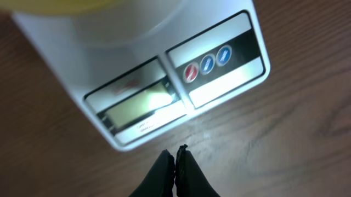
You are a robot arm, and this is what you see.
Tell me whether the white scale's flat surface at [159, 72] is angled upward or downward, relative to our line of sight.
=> Downward
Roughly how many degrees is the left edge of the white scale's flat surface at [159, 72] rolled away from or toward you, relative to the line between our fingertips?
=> Toward me by 7 degrees
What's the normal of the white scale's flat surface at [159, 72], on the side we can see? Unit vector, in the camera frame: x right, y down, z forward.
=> (0.11, 0.36, -0.93)
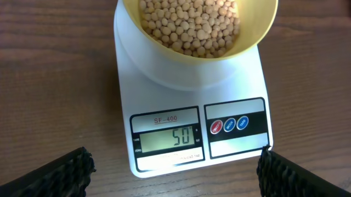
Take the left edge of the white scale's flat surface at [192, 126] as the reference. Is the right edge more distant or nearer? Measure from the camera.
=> More distant
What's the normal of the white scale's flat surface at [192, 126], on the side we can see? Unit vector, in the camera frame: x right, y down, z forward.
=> (0.15, -0.04, -0.99)
